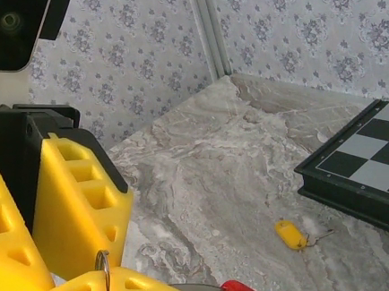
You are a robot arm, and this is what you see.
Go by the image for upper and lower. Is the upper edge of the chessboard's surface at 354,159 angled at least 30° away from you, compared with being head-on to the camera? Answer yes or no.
yes
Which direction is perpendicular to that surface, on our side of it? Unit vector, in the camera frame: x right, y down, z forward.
x=-0.27, y=-0.79, z=-0.55
